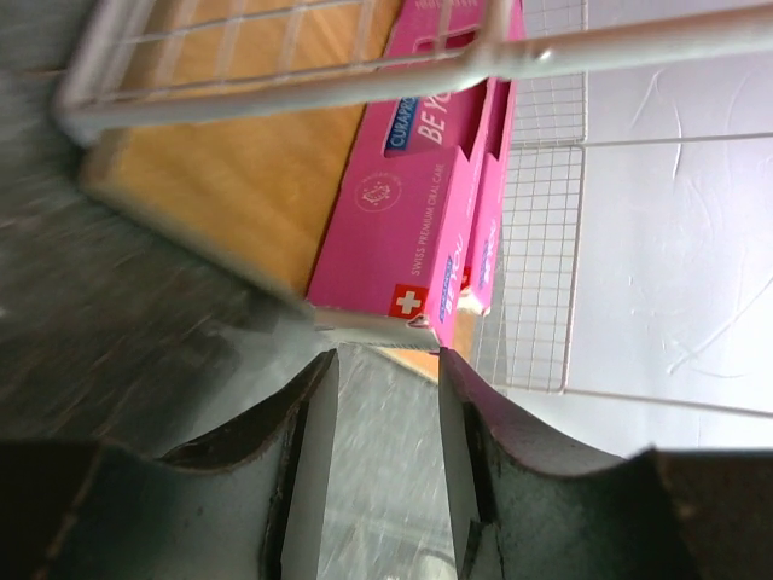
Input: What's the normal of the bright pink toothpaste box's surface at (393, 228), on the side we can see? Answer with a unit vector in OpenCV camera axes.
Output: x=-0.29, y=-0.39, z=-0.87
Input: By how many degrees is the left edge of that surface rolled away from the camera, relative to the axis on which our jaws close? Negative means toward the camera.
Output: 16
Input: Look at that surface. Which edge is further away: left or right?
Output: Left.
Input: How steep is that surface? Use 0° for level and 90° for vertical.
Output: 86 degrees.
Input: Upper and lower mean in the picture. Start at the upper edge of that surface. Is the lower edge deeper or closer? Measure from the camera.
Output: Closer.
